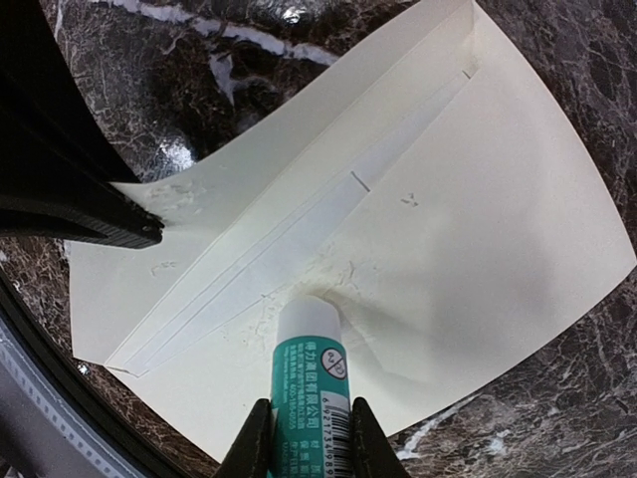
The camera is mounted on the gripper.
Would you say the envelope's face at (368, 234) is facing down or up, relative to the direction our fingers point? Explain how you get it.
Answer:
Normal (right, down, forward): x=-0.19, y=0.29, z=-0.94
Fingers: x=-0.02, y=-0.43, z=0.90
Result: up
